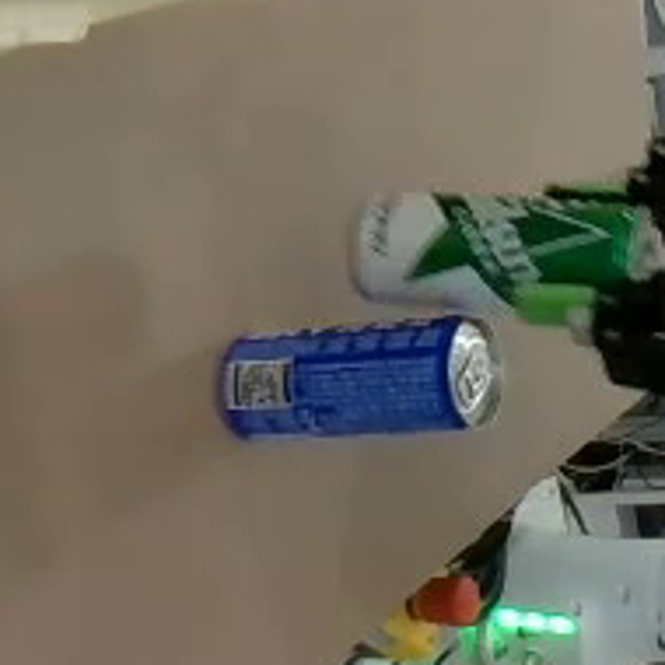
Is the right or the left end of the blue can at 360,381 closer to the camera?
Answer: right
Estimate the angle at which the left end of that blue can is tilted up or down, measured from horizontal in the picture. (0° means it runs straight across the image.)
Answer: down by 4 degrees
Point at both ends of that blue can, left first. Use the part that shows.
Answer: 221,390 and 499,372
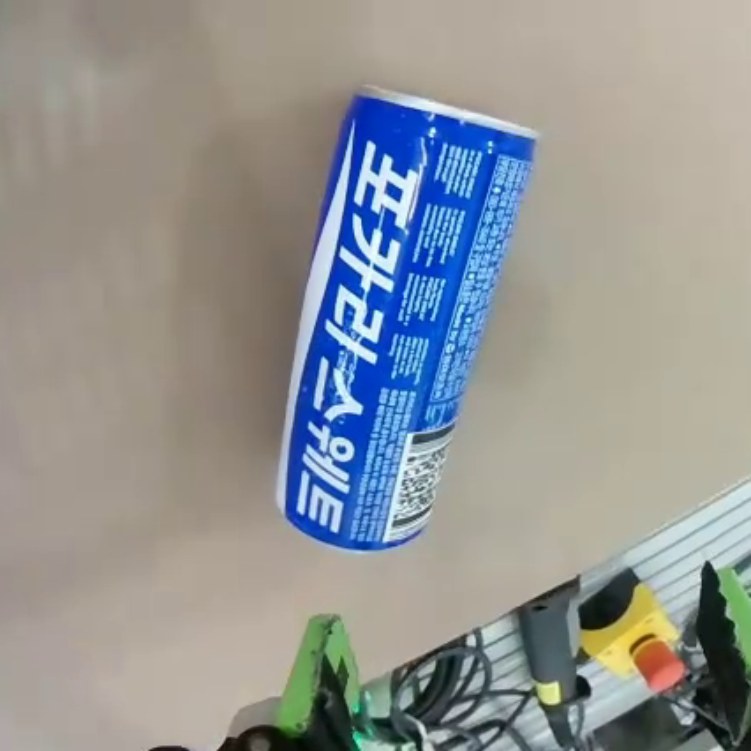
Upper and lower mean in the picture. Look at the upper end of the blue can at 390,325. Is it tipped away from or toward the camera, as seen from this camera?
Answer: toward
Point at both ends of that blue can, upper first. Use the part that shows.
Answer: 441,102 and 349,550
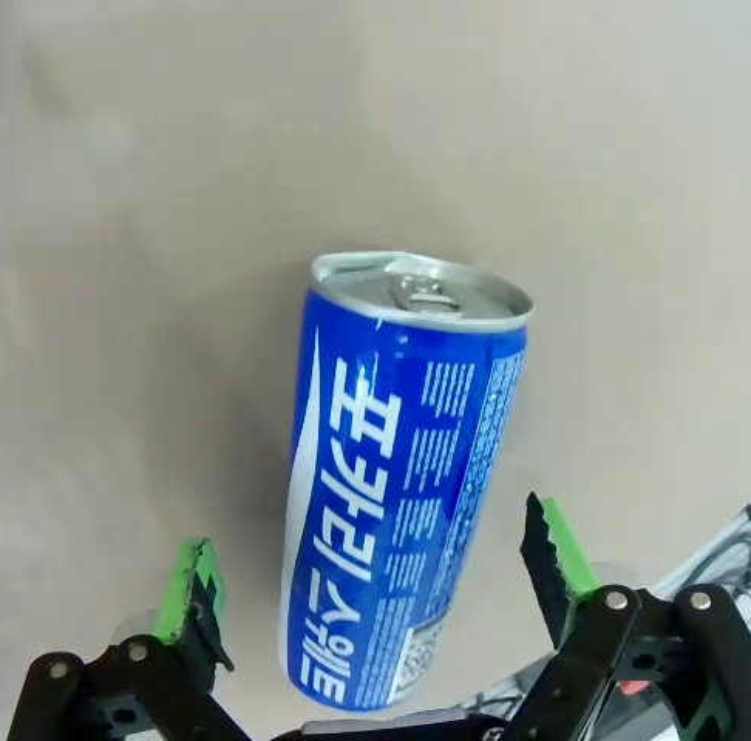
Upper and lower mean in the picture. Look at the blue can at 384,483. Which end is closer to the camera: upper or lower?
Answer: upper
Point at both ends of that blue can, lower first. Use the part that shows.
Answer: 344,711 and 418,254
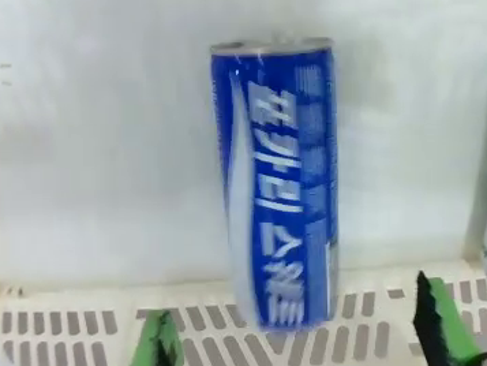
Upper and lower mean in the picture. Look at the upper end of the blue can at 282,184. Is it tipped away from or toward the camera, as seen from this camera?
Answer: toward
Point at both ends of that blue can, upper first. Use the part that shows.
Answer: 275,39 and 289,328
